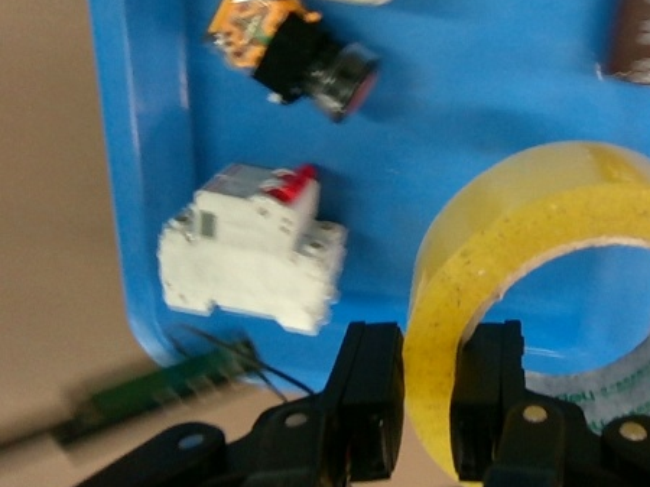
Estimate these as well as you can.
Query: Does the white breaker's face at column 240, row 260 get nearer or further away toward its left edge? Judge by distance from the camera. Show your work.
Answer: Normal (right, down, forward): [-0.22, 0.47, -0.85]
Result: Further away.
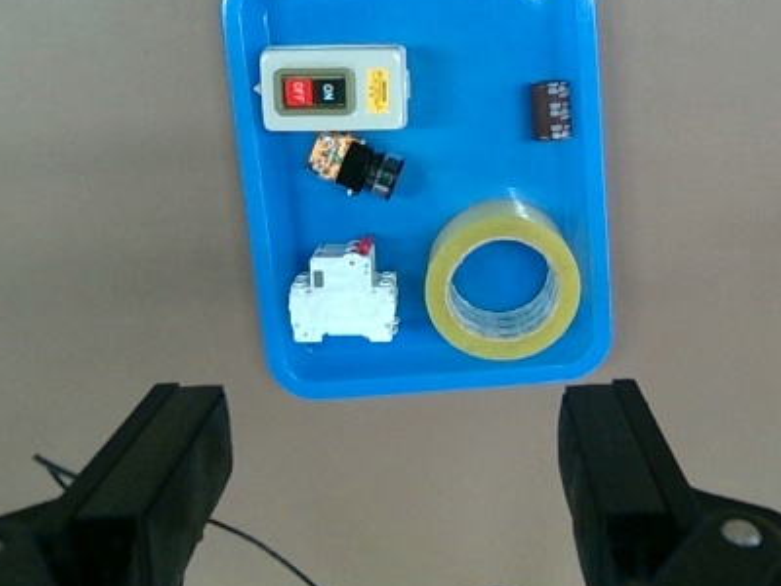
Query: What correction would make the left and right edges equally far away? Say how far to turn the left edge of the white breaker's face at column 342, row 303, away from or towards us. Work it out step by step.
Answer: Normal (right, down, forward): [-0.03, 0.32, -0.95]
Result: Turn it 5 degrees towards us.
